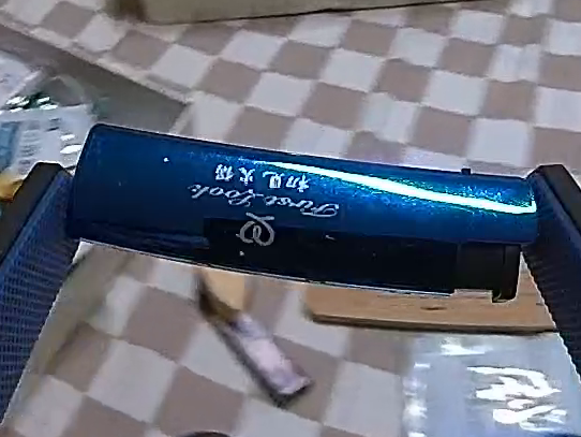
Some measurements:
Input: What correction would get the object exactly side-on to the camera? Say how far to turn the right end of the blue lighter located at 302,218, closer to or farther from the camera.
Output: 0°
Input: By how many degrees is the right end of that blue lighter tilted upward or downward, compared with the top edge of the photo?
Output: 9° downward
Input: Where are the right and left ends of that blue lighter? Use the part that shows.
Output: 534,246 and 73,172
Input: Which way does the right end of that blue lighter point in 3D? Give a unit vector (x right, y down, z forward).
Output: x=0.99, y=0.16, z=-0.02
